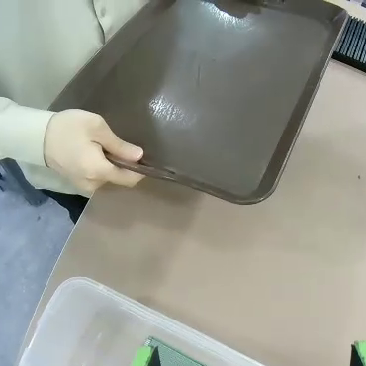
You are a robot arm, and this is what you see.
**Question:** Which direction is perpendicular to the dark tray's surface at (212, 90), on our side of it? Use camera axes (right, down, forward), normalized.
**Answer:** [-0.16, -0.47, -0.87]

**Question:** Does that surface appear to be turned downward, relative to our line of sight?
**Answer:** No

